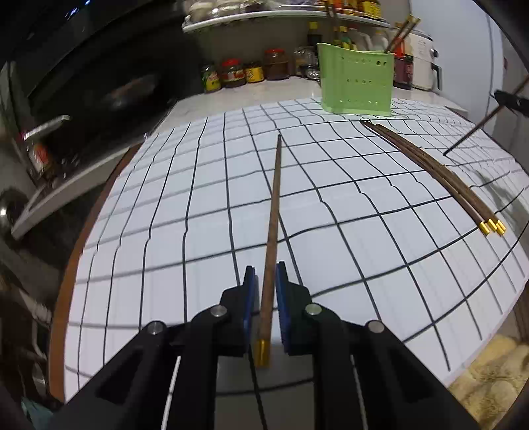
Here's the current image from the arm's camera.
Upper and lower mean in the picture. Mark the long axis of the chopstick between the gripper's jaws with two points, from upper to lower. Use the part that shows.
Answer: (279, 134) and (261, 367)
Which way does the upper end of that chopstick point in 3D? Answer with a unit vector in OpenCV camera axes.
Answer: x=0.09, y=-0.70, z=0.71
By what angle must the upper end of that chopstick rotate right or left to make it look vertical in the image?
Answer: Turn it left by 5°
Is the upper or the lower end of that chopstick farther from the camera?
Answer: The upper end
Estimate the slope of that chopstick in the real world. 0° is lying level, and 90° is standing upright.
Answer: 2°
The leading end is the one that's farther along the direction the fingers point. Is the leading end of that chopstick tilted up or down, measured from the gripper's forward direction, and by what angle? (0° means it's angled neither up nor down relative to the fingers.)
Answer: Up by 31°
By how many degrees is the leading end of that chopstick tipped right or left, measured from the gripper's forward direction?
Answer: Right by 6°
